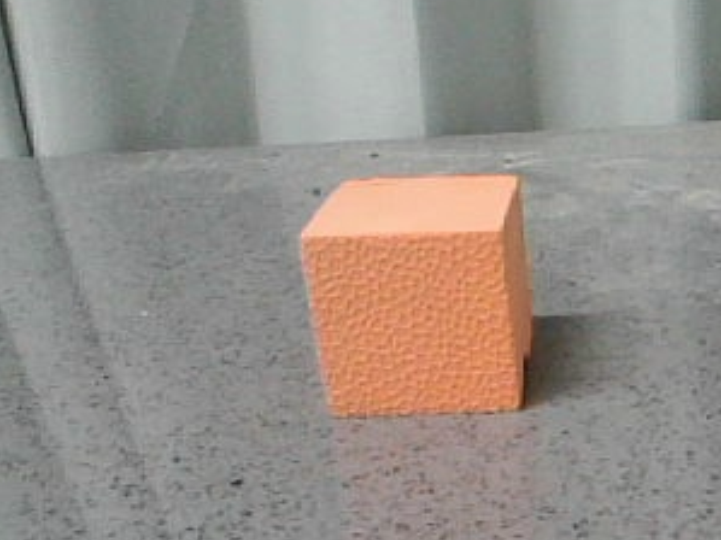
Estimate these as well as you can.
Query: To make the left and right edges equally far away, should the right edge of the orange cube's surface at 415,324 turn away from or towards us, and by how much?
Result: Turn it away from us by 10°
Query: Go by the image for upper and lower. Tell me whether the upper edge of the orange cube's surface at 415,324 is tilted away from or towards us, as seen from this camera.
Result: Towards
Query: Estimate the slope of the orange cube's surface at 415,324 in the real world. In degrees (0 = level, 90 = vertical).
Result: 90°
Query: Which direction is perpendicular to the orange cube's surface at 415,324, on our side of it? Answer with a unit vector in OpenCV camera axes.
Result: x=-0.20, y=0.34, z=-0.92
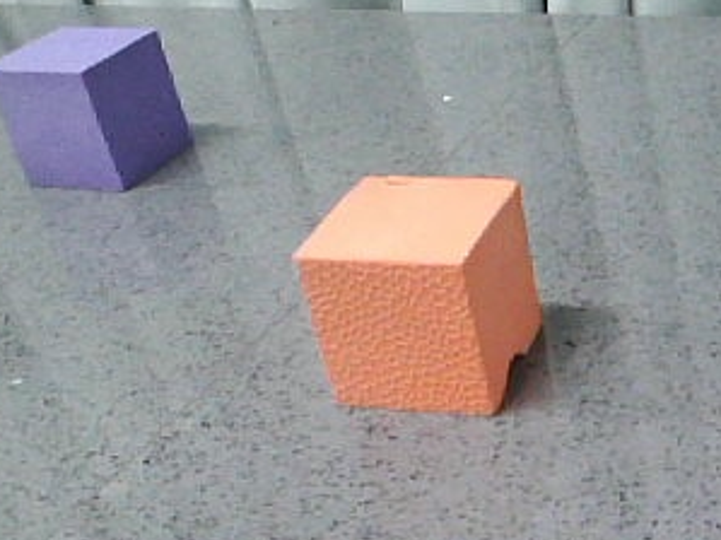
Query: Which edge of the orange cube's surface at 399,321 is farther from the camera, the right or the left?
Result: Left
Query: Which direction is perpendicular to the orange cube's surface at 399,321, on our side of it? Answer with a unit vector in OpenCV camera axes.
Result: x=-0.40, y=0.50, z=-0.77
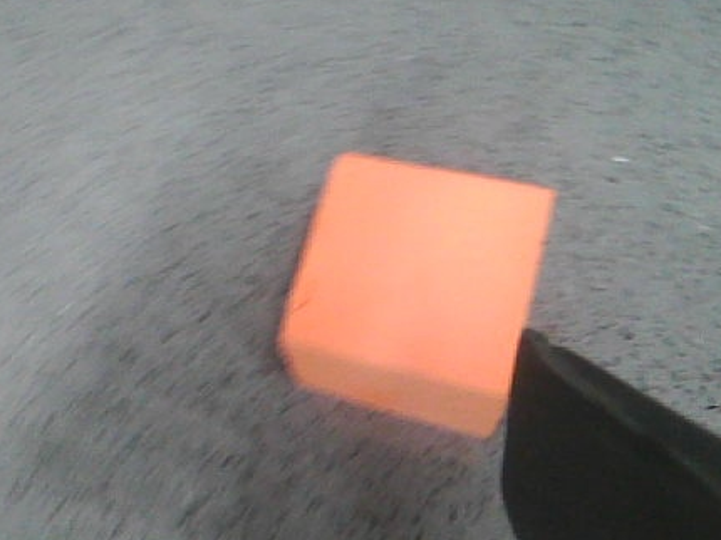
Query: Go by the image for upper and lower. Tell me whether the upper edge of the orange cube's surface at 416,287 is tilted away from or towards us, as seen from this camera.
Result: Away
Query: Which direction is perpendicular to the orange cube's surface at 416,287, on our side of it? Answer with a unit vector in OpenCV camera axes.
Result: x=-0.07, y=-0.37, z=-0.93
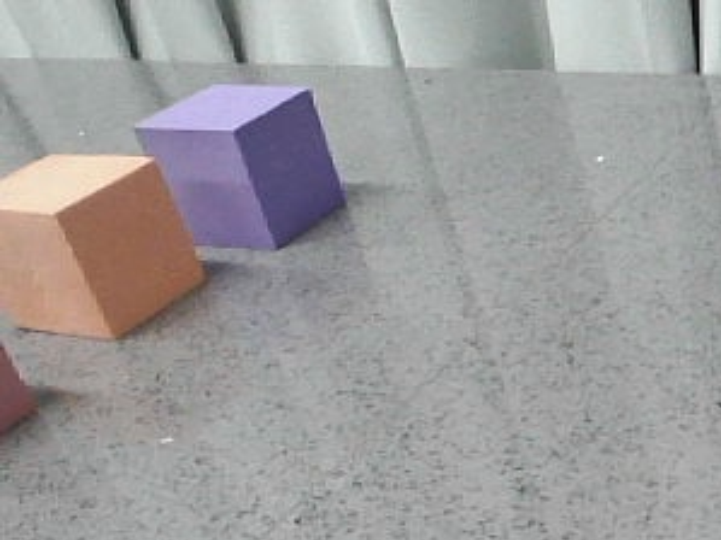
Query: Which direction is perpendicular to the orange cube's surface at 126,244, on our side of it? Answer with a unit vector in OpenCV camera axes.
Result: x=0.76, y=0.06, z=-0.65
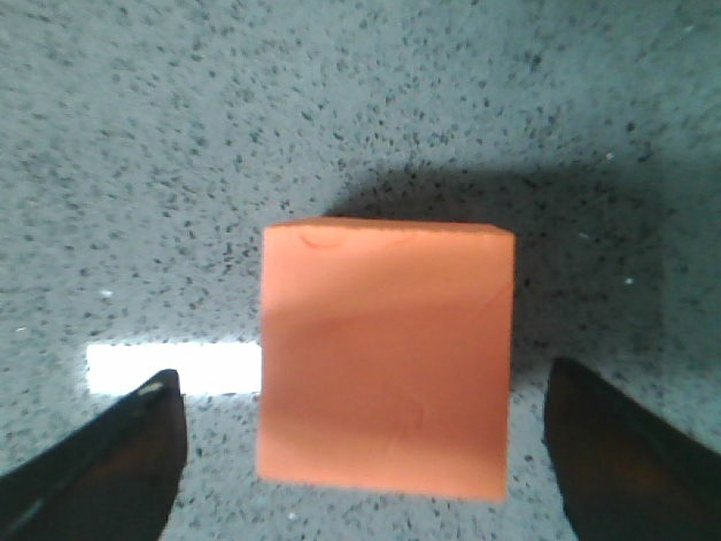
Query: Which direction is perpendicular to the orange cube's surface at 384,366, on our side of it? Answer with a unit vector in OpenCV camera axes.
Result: x=-0.11, y=0.04, z=-0.99
